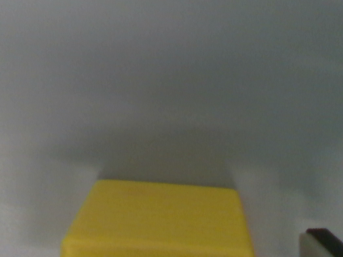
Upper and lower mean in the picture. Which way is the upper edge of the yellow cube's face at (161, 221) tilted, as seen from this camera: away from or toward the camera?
away
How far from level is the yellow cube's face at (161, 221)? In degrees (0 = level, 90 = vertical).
88 degrees
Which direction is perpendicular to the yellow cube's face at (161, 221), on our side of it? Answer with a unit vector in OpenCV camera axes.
(0.05, -0.98, -0.21)
